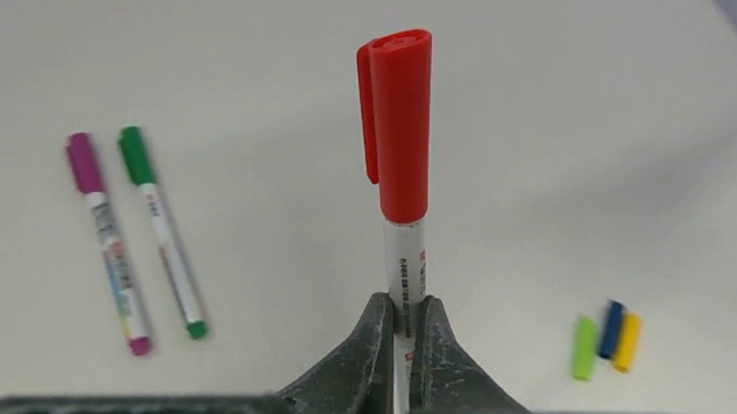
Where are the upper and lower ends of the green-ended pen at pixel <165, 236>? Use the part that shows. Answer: <126, 128> and <202, 337>
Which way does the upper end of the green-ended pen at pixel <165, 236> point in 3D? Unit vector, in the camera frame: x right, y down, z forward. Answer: x=-0.41, y=-0.84, z=0.37
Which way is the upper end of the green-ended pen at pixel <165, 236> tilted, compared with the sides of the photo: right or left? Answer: left
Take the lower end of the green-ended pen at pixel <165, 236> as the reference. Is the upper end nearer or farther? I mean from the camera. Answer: farther
